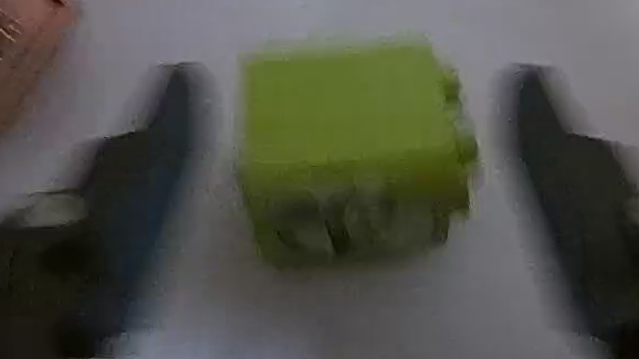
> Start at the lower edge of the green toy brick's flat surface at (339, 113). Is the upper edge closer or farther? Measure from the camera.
farther
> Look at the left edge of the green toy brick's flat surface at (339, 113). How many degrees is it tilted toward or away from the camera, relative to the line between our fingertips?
away from the camera by 5°
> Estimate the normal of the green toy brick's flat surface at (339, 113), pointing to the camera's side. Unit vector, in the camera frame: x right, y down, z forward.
x=-0.12, y=-0.41, z=-0.90
